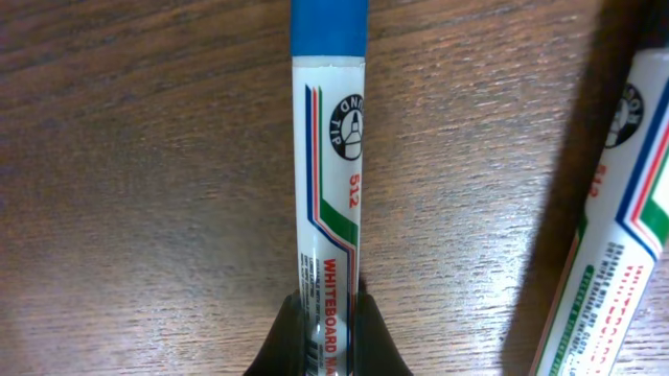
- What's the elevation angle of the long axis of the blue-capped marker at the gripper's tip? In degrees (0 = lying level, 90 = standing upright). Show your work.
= Ends: lower (329, 375); upper (327, 0)
Axis, upper to lower (right, down, forward): [0.00, 0.96, 0.29]
Up: [-0.09, 0.32, -0.94]
Result: 2 degrees
